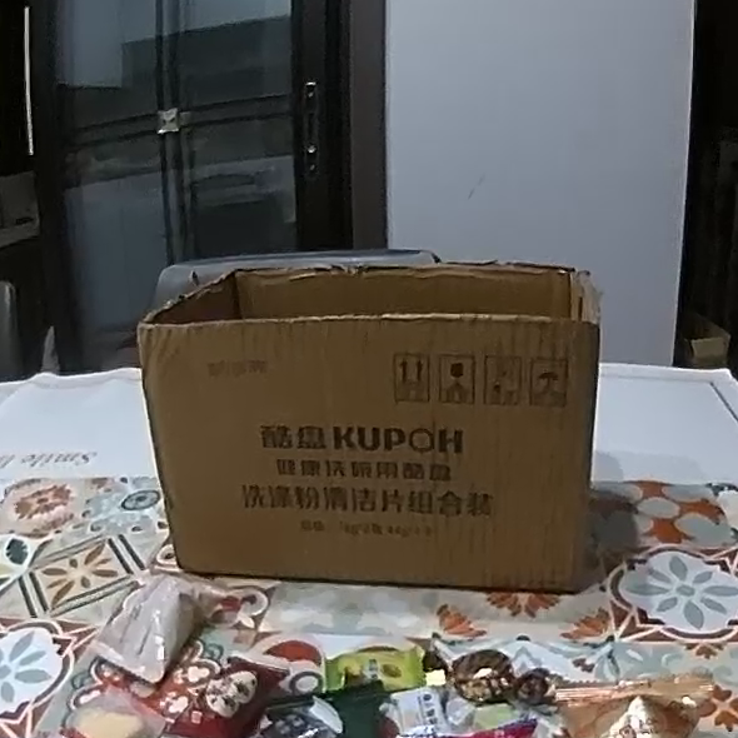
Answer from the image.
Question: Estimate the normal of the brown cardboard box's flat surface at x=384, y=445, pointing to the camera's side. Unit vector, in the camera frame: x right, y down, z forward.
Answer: x=-0.21, y=0.32, z=-0.92

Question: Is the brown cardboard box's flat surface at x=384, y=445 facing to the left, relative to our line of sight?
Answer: yep

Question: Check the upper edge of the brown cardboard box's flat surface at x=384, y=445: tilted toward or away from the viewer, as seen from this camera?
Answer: toward the viewer

